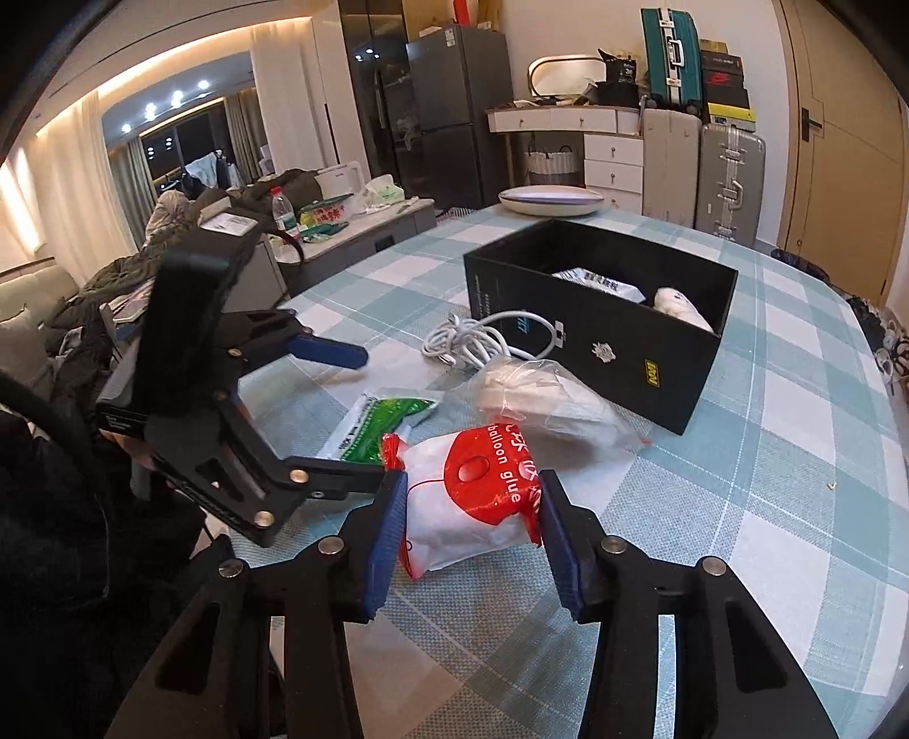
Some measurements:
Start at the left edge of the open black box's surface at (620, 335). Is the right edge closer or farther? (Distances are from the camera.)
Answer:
Closer.
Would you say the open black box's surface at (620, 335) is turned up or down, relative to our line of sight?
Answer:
Down.
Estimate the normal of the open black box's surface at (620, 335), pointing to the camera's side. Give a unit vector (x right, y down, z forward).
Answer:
x=-0.70, y=0.51, z=-0.50
